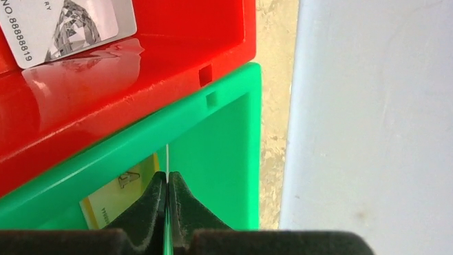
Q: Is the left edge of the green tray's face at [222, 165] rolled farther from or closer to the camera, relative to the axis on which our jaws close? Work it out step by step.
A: Normal (right, down, forward): (-0.53, 0.45, -0.72)
Line between the fingertips: (0.98, 0.00, 0.18)
Result: Farther
